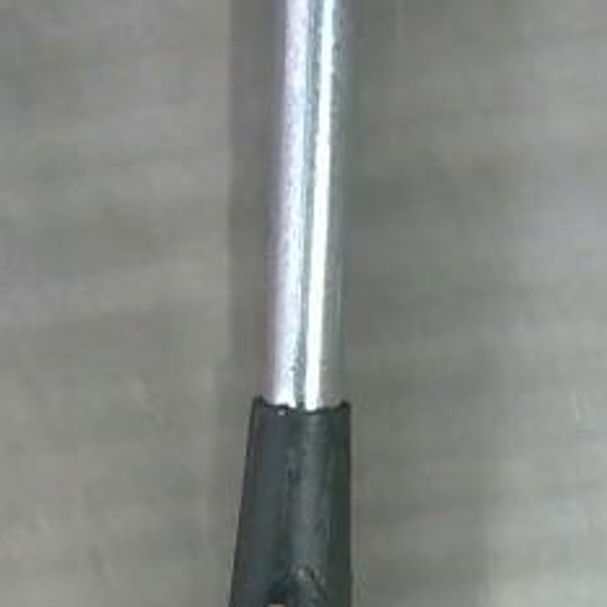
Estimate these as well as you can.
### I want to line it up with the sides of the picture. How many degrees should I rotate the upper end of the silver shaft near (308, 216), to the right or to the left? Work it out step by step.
Ends: upper (318, 0); lower (300, 407)
Result: turn it left by 3°

